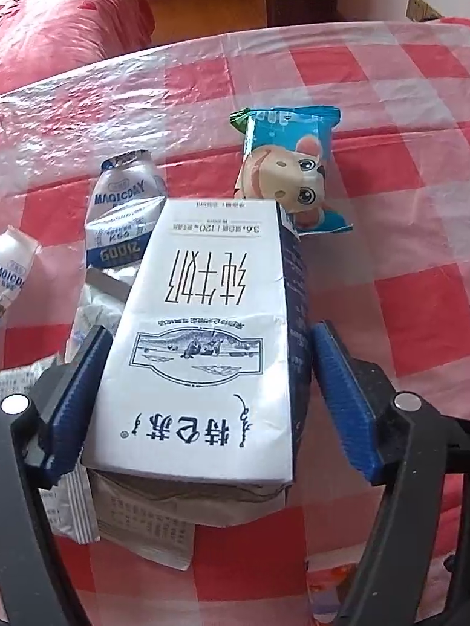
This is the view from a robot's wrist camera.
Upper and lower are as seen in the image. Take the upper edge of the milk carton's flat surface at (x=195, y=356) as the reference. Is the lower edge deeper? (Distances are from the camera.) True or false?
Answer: false
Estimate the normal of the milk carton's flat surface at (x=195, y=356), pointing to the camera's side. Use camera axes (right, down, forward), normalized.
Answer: (-0.03, -0.55, -0.83)
